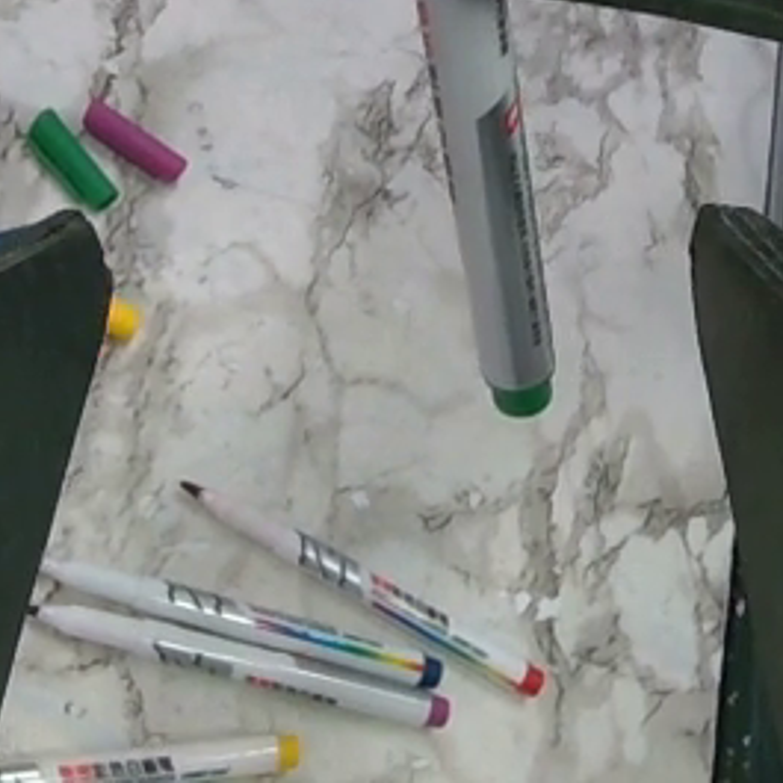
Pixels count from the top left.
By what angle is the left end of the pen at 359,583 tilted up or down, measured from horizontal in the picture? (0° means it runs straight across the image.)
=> up by 29 degrees
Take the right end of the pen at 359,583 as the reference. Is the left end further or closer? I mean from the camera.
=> closer
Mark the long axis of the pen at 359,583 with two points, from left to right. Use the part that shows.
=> 182,484 and 544,686
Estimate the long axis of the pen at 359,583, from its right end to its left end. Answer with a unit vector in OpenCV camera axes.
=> [-0.85, -0.49, -0.19]
